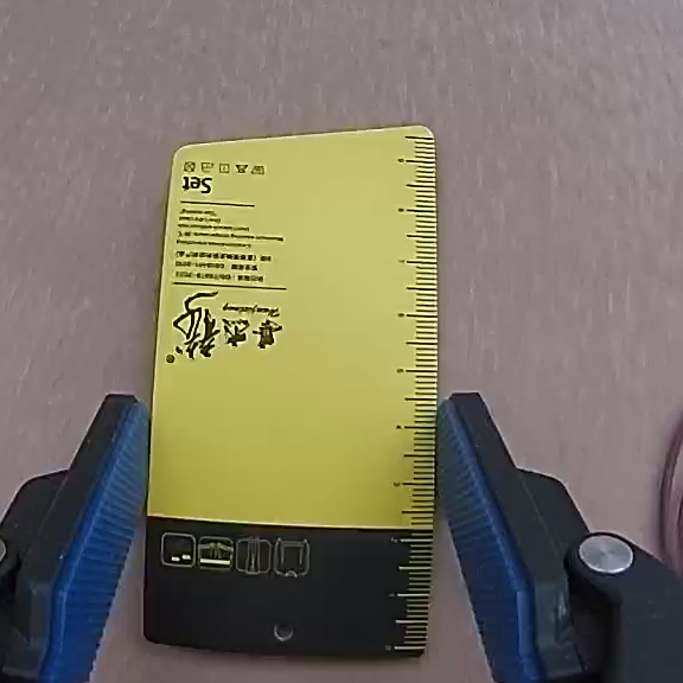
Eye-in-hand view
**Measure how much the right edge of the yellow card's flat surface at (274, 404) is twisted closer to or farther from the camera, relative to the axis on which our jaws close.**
closer by 7°

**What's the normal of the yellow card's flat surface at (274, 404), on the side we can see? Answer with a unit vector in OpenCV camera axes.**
(-0.04, -0.11, -0.99)

